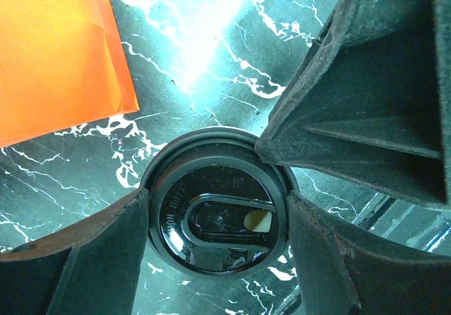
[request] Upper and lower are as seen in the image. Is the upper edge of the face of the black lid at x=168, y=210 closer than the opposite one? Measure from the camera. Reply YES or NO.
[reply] YES
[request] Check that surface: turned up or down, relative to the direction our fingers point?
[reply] Up.
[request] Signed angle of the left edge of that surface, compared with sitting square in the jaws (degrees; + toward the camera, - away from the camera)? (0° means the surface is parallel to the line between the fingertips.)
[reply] 1
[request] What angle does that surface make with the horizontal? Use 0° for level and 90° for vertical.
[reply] 1 degree.
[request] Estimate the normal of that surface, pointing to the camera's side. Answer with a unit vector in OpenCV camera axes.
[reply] (0.03, 0.21, -0.98)
